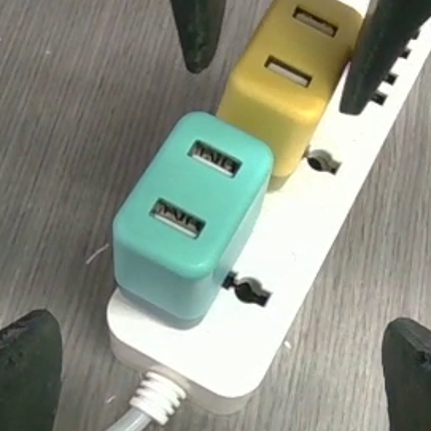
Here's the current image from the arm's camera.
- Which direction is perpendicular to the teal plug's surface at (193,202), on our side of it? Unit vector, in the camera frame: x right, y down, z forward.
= [0.10, -0.36, -0.93]
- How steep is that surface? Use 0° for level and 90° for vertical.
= 3°
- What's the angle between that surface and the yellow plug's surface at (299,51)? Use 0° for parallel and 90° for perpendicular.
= 0°
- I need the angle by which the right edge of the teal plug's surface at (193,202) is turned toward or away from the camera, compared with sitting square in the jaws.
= Away by 7°
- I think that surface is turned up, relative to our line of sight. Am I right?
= Yes
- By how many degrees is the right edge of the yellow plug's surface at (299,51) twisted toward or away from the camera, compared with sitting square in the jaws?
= Away by 7°
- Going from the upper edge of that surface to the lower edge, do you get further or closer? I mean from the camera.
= Closer
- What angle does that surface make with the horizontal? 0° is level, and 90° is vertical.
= 3°
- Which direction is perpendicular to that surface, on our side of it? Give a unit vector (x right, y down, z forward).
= [0.10, -0.36, -0.93]
